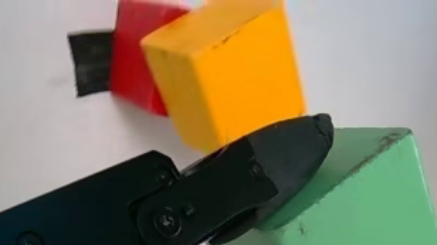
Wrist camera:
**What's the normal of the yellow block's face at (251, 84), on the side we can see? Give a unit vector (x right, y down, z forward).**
(0.49, 0.19, -0.85)

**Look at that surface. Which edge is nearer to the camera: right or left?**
Left

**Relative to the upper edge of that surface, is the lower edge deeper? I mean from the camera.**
Yes

